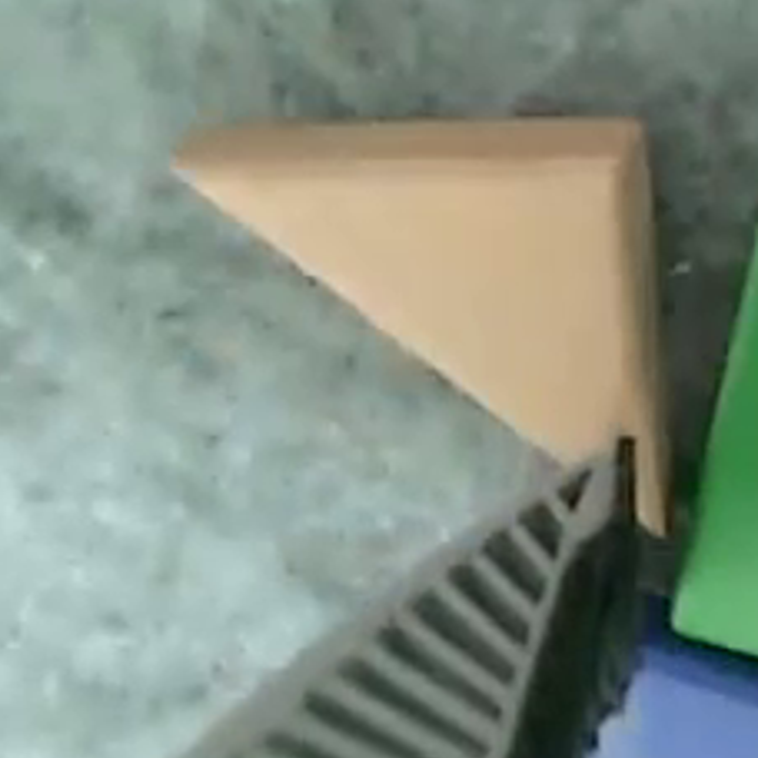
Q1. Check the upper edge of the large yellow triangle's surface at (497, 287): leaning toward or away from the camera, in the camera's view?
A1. Toward

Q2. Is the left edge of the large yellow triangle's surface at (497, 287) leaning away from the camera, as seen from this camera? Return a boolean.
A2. True

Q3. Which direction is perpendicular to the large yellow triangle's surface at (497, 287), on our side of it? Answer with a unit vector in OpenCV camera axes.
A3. [-0.36, 0.51, -0.78]

